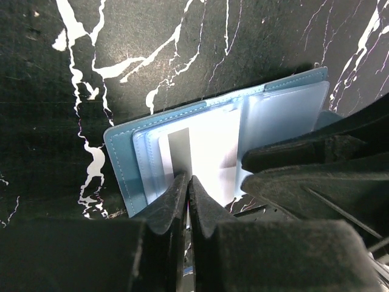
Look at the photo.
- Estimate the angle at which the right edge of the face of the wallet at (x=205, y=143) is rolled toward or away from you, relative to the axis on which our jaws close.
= away by 28 deg
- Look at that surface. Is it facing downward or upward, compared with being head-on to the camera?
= down
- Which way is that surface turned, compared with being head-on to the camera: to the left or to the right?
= right
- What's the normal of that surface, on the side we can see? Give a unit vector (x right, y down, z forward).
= x=0.48, y=0.48, z=-0.73
